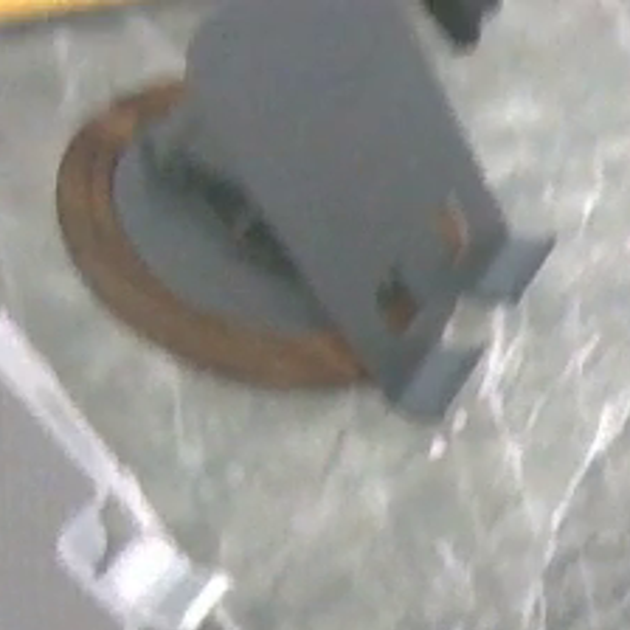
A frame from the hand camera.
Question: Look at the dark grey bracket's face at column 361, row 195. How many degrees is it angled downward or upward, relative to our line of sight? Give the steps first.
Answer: Normal (right, down, forward): (0.75, 0.09, -0.65)
Result: downward by 5°

